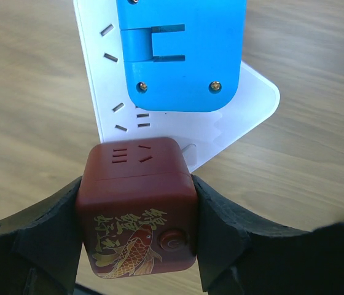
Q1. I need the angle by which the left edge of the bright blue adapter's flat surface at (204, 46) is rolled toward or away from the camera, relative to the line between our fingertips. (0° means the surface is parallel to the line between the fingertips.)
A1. away by 18 degrees

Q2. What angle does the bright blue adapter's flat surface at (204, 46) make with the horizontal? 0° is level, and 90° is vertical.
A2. 11 degrees

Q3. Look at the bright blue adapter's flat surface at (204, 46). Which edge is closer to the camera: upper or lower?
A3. upper

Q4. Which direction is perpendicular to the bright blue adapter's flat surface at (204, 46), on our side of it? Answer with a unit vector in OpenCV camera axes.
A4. (-0.23, 0.57, -0.79)

